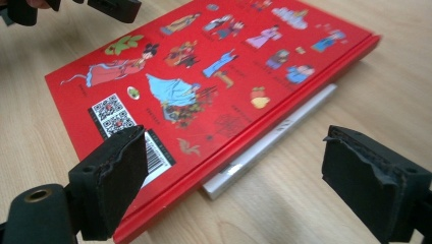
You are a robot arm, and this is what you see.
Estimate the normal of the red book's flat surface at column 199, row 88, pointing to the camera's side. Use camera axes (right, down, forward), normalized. [-0.10, -0.53, -0.84]
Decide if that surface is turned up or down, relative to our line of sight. up
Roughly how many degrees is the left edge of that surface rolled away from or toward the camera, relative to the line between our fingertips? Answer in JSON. {"direction": "away", "degrees": 6}
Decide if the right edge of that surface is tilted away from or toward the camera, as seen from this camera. toward
